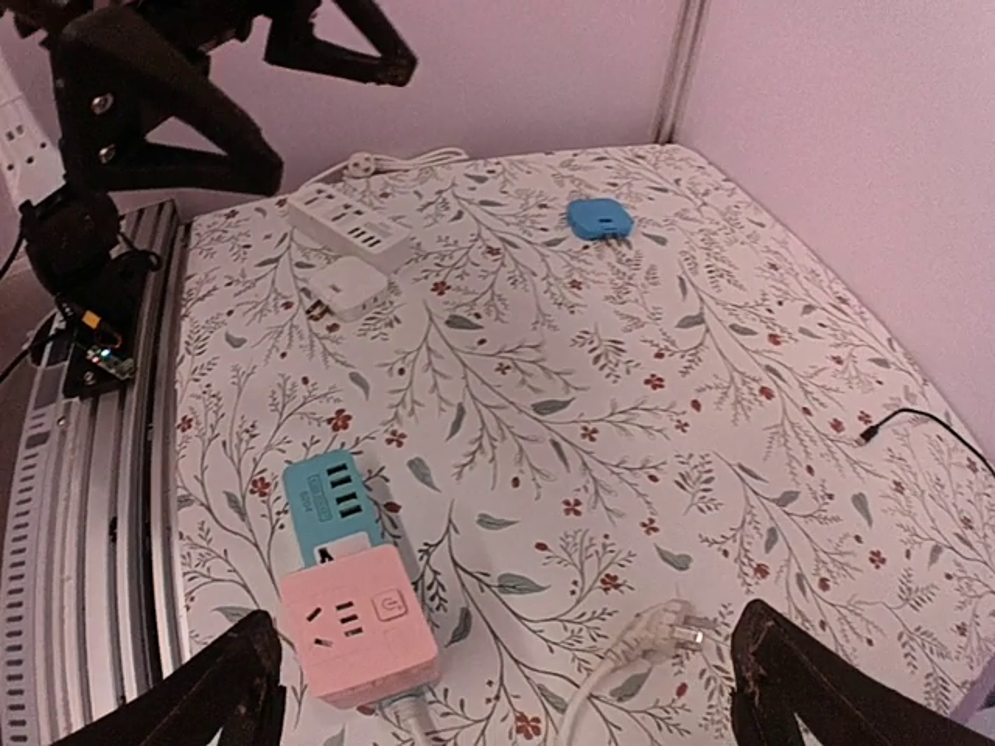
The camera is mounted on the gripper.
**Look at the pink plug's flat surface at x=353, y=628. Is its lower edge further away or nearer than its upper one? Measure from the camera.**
nearer

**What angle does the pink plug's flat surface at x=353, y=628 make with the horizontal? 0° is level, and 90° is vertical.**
3°

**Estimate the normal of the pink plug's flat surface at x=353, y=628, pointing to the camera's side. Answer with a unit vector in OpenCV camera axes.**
x=0.10, y=-0.66, z=-0.75

